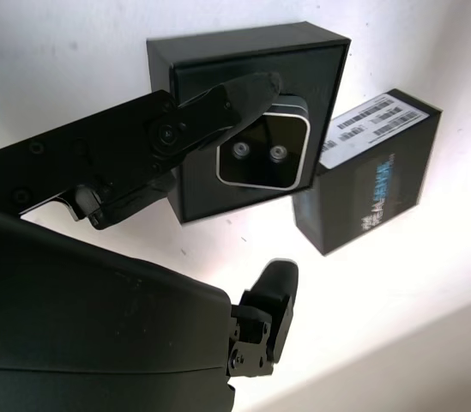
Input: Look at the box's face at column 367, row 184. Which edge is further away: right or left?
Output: right
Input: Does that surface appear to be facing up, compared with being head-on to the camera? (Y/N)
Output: N
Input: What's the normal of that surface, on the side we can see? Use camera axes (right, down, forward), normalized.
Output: x=0.44, y=0.59, z=-0.68
